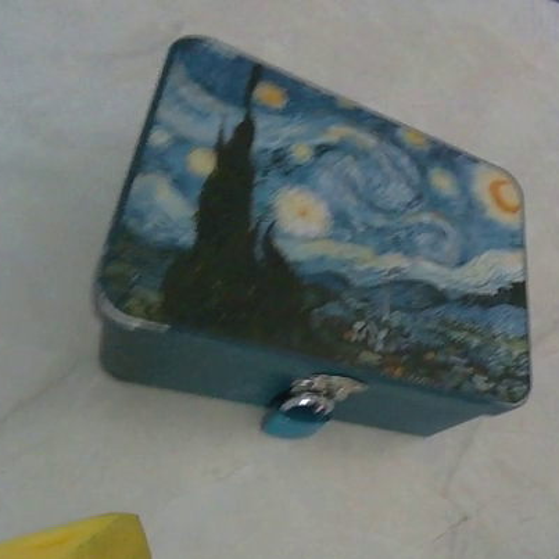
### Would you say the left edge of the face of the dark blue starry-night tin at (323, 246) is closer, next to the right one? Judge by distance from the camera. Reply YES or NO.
YES

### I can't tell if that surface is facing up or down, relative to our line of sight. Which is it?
up

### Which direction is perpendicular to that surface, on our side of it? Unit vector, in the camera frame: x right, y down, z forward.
[0.28, -0.42, -0.86]

